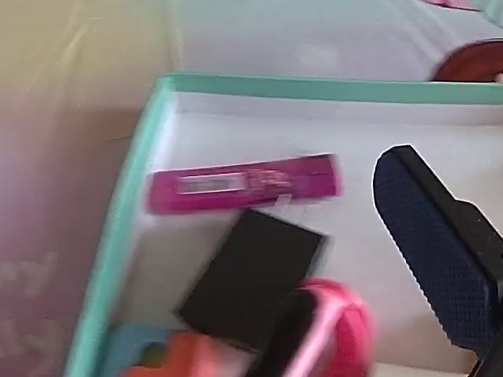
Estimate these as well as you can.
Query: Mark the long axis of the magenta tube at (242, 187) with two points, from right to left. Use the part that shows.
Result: (338, 172) and (146, 197)
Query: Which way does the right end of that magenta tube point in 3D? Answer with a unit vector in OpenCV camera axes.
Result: x=0.99, y=-0.13, z=0.00
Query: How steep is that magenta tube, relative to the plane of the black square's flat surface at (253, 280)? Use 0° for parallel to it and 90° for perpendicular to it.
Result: 2 degrees.
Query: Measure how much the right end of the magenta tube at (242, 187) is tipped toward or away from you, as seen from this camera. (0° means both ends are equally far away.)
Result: 1 degree toward me.
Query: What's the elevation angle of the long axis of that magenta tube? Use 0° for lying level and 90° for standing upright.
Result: 2 degrees.
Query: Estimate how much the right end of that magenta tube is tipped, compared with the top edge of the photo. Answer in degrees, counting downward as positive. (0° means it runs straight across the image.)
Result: -8
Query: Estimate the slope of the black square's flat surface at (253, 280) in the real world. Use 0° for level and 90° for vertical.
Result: 4 degrees.
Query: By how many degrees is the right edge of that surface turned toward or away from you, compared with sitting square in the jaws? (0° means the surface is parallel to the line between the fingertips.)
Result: 9 degrees toward me.
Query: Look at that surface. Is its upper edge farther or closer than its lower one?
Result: Farther.
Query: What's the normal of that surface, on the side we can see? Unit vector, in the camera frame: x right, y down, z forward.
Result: x=-0.02, y=-0.46, z=-0.89
